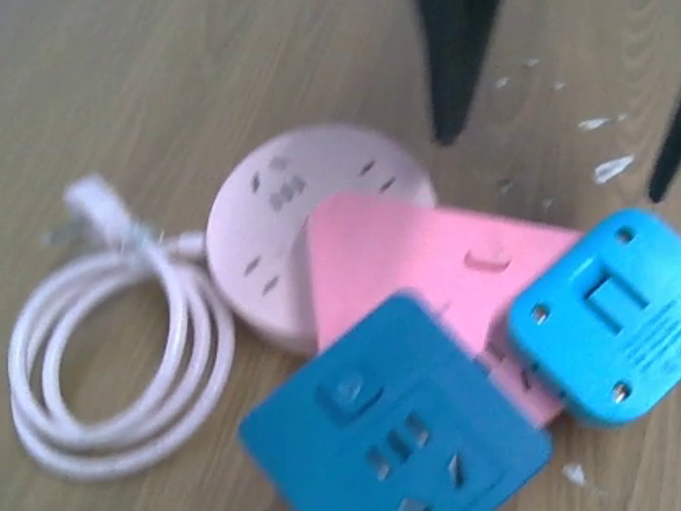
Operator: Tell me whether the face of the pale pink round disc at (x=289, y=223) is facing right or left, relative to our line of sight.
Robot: Left
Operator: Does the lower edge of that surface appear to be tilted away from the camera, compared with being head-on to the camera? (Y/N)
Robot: N
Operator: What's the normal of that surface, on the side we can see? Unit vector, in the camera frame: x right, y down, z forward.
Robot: (-0.22, -0.48, -0.85)
